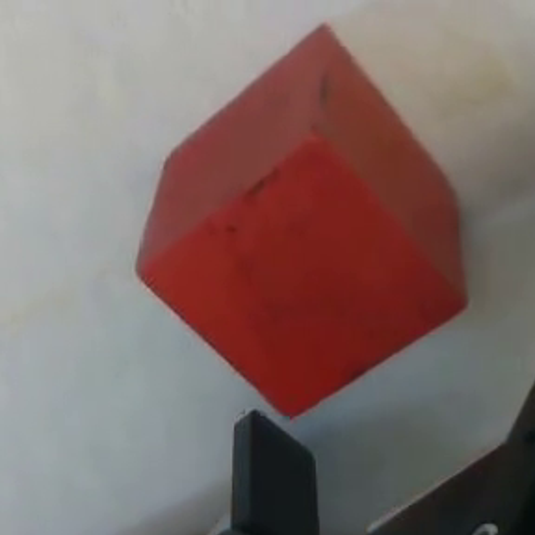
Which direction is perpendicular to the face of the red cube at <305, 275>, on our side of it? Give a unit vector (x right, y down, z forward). x=-0.09, y=0.59, z=-0.80
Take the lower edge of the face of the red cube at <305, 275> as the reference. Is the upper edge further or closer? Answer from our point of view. Closer.
